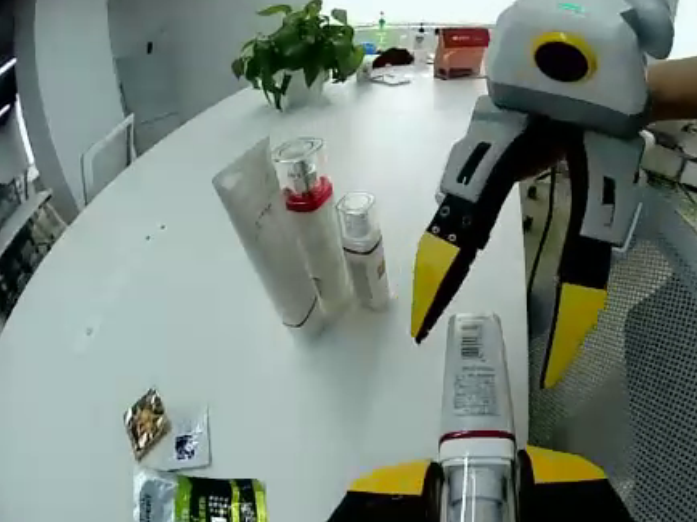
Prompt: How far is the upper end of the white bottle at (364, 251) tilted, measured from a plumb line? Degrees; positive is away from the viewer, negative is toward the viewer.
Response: 4

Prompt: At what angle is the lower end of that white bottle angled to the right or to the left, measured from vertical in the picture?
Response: to the right by 11 degrees

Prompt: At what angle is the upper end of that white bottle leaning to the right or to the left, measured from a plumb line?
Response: to the left by 1 degree

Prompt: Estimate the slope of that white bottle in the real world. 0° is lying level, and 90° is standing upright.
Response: 86 degrees

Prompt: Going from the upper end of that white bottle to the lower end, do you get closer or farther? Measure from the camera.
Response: farther

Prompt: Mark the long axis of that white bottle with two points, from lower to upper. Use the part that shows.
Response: (376, 310) and (353, 192)

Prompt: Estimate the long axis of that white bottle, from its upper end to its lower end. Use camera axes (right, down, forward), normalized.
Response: (0.19, 0.77, 0.61)

